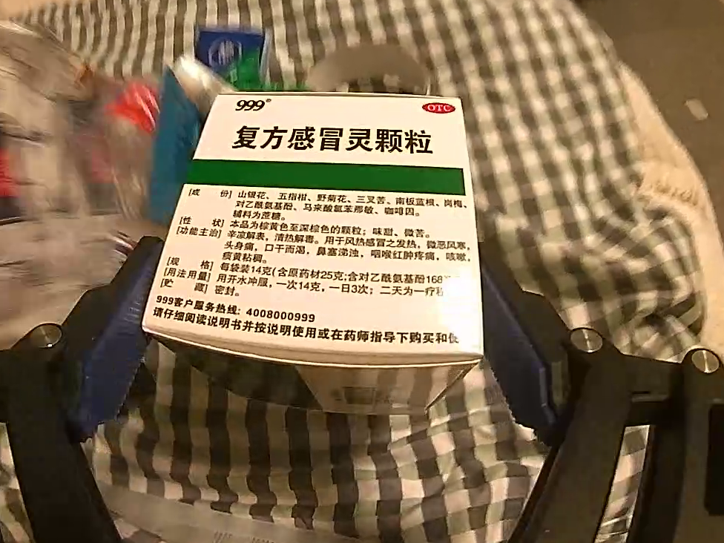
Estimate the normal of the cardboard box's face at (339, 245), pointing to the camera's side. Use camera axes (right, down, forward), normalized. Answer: x=-0.01, y=-0.42, z=-0.91
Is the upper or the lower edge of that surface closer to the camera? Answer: lower
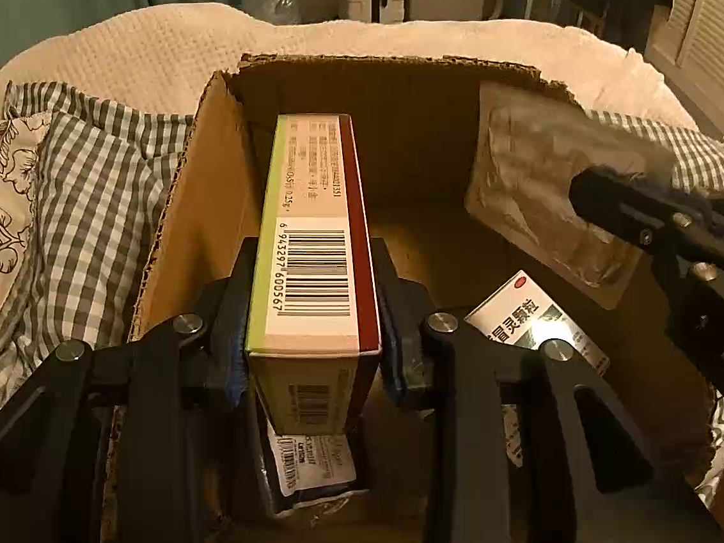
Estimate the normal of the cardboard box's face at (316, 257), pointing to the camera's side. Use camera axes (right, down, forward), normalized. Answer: x=0.09, y=-0.61, z=-0.79
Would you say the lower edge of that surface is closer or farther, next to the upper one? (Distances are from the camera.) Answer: closer
